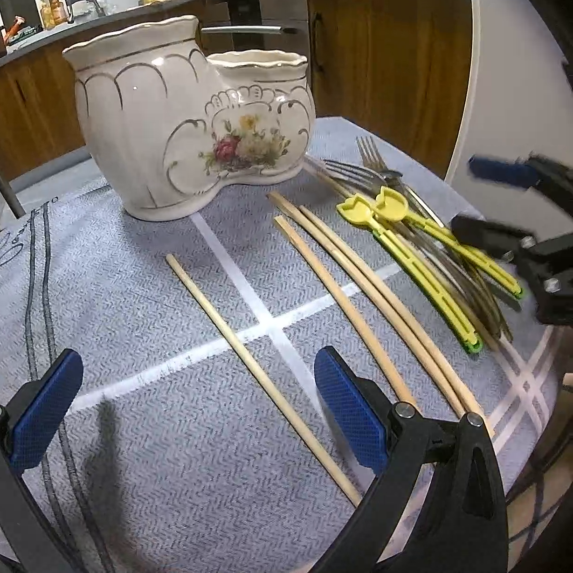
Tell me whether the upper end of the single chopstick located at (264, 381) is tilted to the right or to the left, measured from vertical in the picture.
to the left
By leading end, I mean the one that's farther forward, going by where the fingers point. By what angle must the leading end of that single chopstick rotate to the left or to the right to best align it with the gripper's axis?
turn it 34 degrees to the right
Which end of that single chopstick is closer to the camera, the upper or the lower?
the lower end
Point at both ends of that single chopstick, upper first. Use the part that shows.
(168, 254) and (360, 503)
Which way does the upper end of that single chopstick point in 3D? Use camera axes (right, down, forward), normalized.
(-0.66, -0.65, 0.38)
